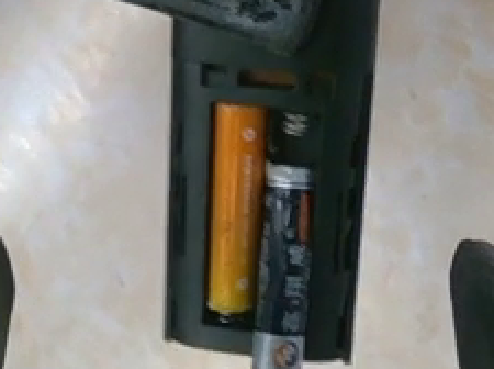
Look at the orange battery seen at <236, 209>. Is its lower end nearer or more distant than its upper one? more distant
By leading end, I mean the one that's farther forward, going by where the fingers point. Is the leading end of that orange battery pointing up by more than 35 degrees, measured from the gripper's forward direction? yes
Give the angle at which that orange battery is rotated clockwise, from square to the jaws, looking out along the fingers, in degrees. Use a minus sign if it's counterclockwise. 4
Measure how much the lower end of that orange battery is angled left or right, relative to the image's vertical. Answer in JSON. {"direction": "left", "degrees": 3}
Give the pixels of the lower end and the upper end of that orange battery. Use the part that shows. <230, 315> and <242, 105>
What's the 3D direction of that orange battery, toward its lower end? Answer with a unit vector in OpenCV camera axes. (-0.06, 0.96, 0.26)
